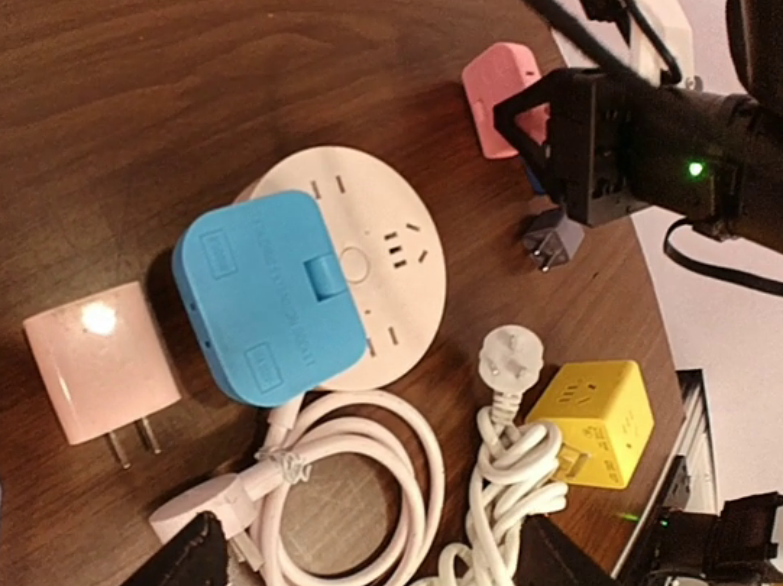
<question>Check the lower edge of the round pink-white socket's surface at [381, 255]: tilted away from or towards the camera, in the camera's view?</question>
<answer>Towards.</answer>
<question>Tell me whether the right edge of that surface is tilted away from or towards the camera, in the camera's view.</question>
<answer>Away.</answer>
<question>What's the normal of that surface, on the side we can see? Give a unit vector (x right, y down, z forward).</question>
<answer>[0.62, -0.13, -0.77]</answer>
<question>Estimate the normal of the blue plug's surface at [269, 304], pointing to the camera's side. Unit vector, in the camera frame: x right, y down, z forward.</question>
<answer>[0.62, -0.15, -0.77]</answer>
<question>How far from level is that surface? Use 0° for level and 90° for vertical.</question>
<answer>1°.</answer>
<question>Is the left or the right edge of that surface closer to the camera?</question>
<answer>Left.</answer>
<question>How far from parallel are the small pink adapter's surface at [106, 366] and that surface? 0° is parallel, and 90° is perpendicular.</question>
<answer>1°.</answer>
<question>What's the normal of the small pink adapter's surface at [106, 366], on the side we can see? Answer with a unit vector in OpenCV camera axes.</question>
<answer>[0.63, -0.14, -0.77]</answer>
